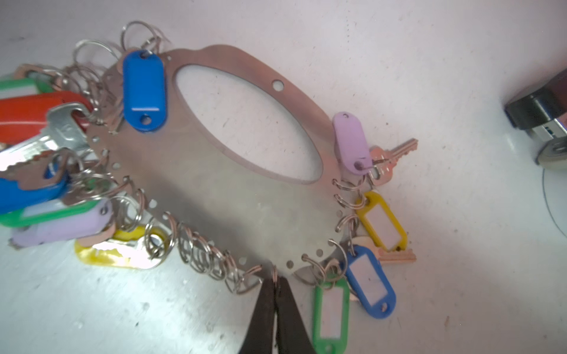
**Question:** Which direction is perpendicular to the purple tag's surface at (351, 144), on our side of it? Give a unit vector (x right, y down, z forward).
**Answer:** (0.14, -0.27, -0.95)

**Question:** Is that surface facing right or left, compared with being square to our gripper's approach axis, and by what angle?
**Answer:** 6 degrees right.

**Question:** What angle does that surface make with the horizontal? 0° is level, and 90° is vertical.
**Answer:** 9 degrees.

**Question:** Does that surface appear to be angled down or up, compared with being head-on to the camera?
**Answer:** Up.

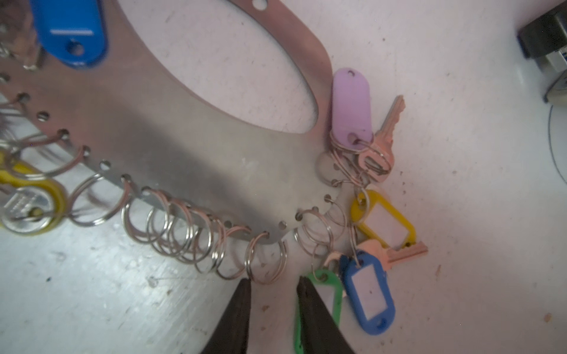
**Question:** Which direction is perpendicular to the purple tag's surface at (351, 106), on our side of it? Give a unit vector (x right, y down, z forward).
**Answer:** (0.29, -0.08, -0.95)

